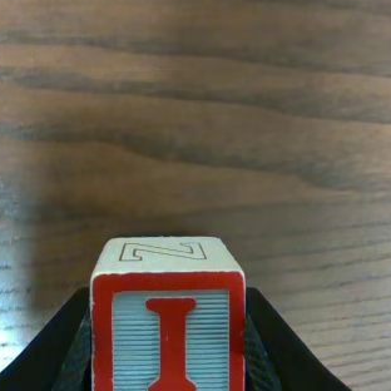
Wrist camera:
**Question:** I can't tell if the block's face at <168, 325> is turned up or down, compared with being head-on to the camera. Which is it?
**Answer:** down

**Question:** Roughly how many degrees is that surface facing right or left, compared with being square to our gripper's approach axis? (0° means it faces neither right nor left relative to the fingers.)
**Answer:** 6 deg right

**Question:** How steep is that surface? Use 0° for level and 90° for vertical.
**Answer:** 3 deg

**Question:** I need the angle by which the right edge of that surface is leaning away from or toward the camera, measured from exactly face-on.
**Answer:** 6 deg away from the camera

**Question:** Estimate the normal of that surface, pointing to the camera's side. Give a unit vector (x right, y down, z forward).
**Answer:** [0.17, 0.12, -0.98]

